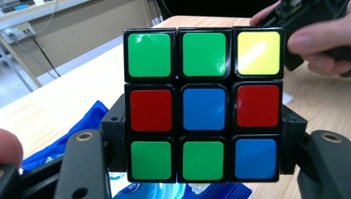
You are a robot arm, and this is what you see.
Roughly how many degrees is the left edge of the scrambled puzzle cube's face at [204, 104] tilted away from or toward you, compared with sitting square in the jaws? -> Away by 2°.
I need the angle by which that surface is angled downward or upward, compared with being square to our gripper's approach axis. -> Up by 12°.
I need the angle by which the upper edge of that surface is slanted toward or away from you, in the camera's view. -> Toward by 7°.
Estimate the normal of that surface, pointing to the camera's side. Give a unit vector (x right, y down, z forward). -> [-0.03, 0.10, -0.99]
